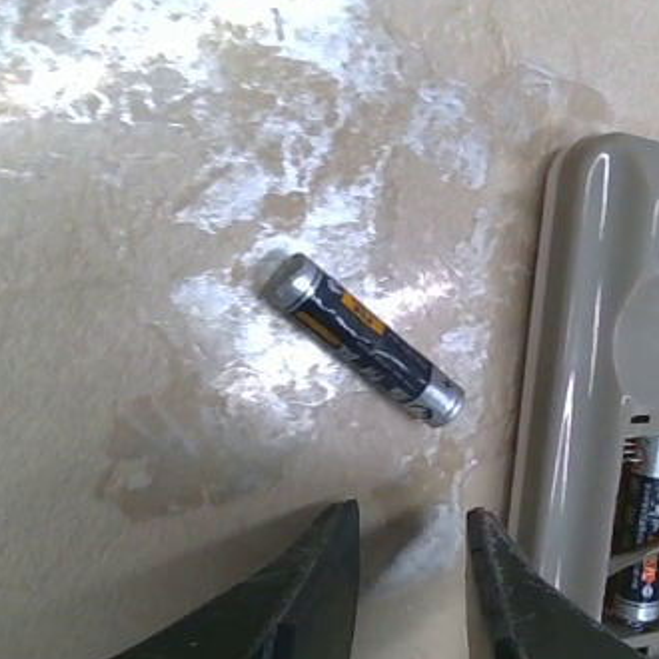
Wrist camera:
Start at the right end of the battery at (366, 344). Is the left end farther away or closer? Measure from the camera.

Closer

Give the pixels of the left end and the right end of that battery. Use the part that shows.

(277, 268) and (453, 417)

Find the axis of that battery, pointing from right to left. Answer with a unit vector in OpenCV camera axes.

[-0.72, -0.60, -0.36]

